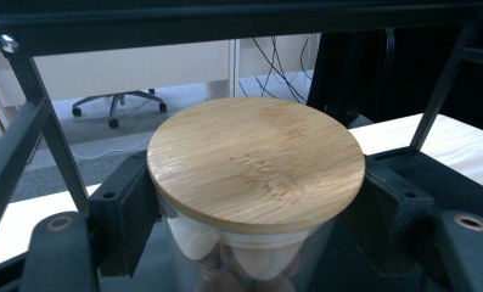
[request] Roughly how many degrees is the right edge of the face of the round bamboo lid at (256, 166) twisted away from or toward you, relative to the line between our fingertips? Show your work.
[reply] Normal (right, down, forward): x=0.05, y=-0.79, z=-0.62
Line between the fingertips: x=1.00, y=0.00, z=0.06
Result: 1° away
